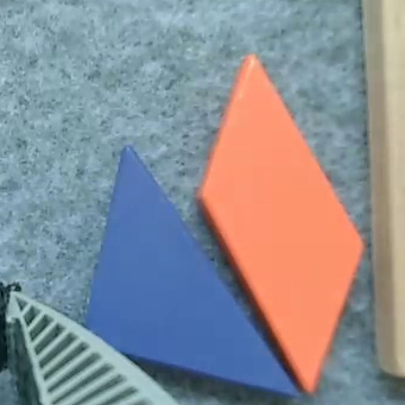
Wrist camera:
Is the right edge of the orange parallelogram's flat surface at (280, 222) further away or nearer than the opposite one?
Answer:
further away
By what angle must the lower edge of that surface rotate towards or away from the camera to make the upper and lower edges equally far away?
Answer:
turn it 3° away from the camera
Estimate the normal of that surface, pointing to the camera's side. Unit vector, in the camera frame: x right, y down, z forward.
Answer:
(0.17, -0.09, -0.98)
